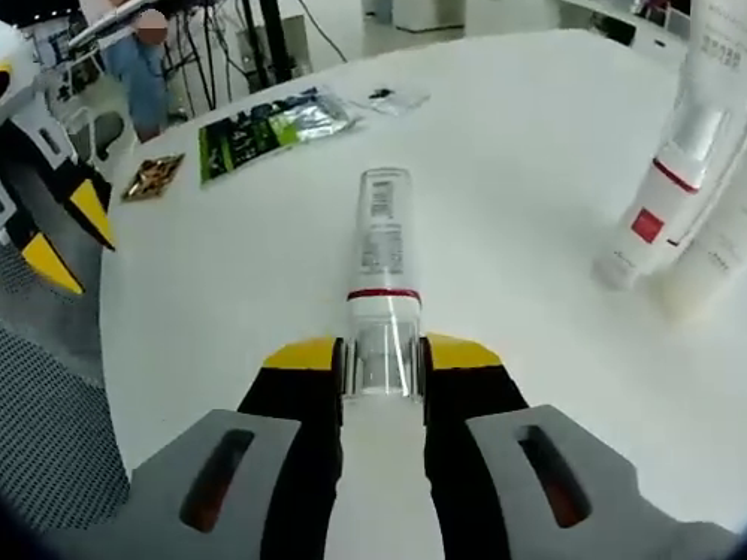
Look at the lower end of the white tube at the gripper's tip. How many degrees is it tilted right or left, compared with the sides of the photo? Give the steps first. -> Ends: lower (x=377, y=396); upper (x=389, y=168)
Result: 3 deg left
